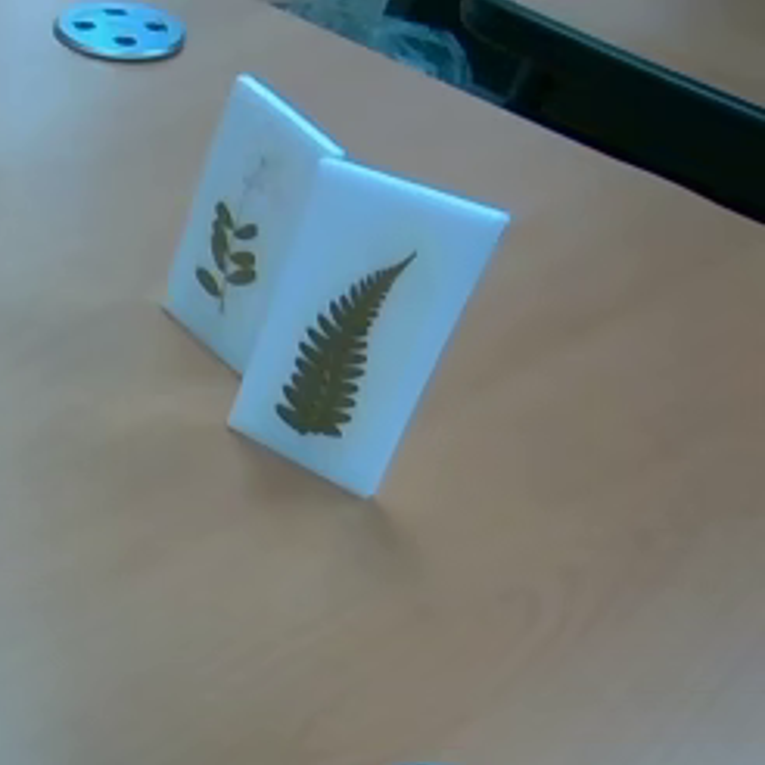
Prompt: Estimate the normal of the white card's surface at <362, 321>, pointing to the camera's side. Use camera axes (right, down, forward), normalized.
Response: [-0.34, 0.32, -0.89]

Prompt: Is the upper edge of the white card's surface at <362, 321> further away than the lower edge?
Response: No

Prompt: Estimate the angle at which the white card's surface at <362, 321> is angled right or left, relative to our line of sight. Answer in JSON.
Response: {"direction": "left", "degrees": 21}

